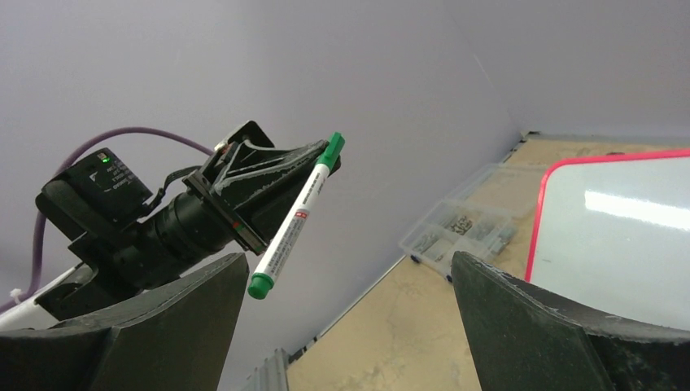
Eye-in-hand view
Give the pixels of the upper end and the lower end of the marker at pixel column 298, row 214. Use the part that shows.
column 341, row 134 and column 254, row 298
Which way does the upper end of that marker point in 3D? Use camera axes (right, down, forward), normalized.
x=0.24, y=-0.60, z=0.76
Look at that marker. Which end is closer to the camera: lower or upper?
Lower
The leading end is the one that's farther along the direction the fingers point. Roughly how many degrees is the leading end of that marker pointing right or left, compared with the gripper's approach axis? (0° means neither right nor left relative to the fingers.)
14° right
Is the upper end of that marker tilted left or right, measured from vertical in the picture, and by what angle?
28° right
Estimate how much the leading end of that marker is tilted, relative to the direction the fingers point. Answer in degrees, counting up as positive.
-8
